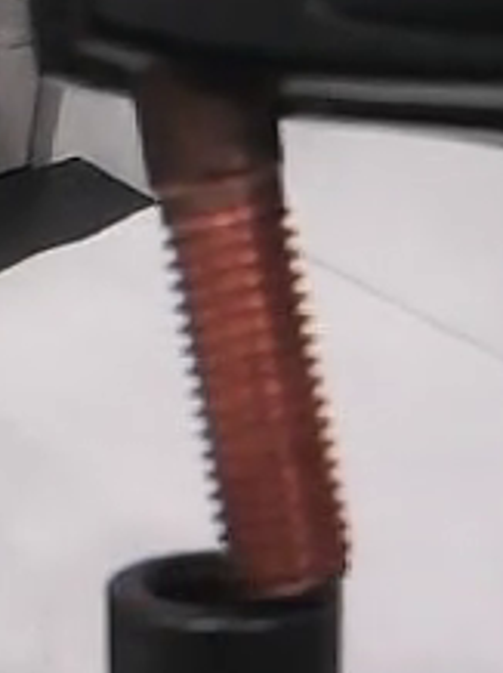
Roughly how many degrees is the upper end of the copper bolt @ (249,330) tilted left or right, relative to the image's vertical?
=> left by 12 degrees
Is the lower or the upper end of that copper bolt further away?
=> lower
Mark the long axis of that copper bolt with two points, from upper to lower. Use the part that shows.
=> (194,61) and (303,593)
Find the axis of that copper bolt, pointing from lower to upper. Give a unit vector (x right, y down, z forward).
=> x=-0.20, y=-0.97, z=-0.16
